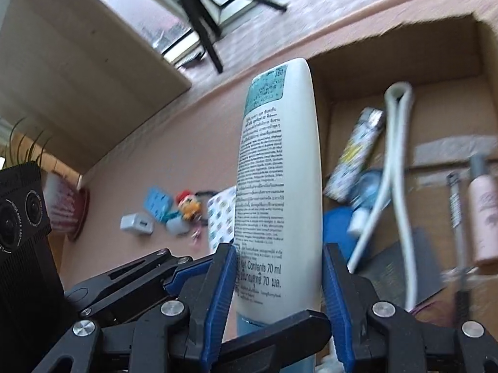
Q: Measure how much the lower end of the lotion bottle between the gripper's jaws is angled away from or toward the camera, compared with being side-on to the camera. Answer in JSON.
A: {"direction": "toward", "degrees": 8}
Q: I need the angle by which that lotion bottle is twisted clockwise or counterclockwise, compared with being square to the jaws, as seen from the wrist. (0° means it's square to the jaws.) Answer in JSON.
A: {"direction": "clockwise", "degrees": 1}
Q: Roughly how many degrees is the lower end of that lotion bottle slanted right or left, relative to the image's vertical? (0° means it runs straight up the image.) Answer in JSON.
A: {"direction": "left", "degrees": 1}
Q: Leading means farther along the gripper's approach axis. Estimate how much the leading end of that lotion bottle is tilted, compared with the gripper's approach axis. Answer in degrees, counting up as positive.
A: 64
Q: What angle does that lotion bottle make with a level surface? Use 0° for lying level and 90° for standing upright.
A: 14 degrees.
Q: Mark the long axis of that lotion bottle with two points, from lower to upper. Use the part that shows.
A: (275, 337) and (280, 57)
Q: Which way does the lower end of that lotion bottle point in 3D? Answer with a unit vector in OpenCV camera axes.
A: [-0.03, 0.99, -0.14]
